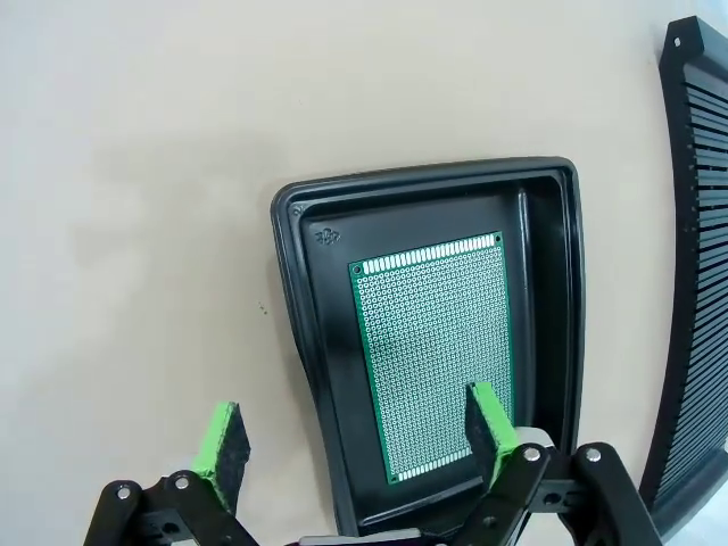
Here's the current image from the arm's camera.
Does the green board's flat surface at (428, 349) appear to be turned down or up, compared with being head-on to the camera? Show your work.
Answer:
Normal (right, down, forward): [0.32, 0.12, -0.94]
Result: down
